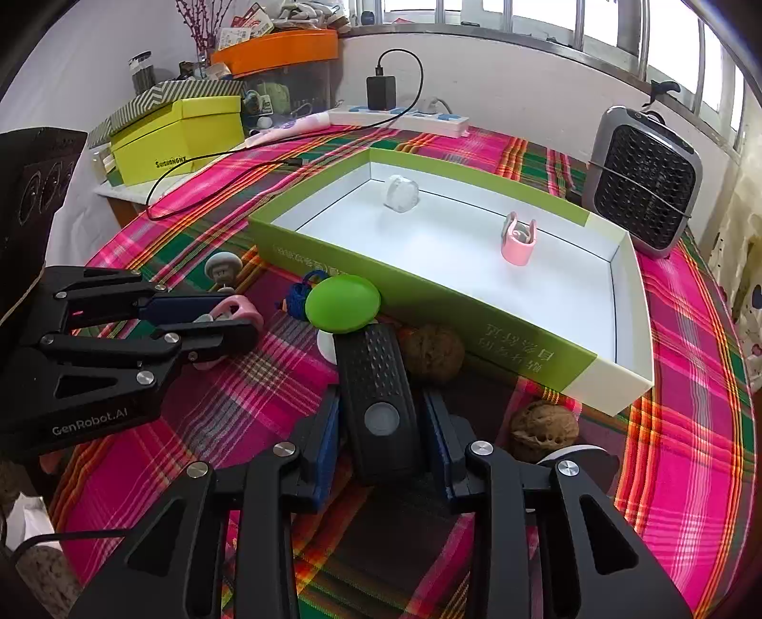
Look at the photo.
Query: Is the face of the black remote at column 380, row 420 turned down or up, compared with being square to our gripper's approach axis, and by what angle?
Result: Up by 45 deg
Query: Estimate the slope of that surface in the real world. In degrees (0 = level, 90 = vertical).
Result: 8 deg
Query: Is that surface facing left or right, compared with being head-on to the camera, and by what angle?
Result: Left by 3 deg
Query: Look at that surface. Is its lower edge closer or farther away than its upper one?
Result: Closer
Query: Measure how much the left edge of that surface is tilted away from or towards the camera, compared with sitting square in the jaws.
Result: Away from the camera by 3 deg
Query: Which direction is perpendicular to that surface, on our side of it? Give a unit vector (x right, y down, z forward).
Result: (-0.05, -0.54, -0.84)
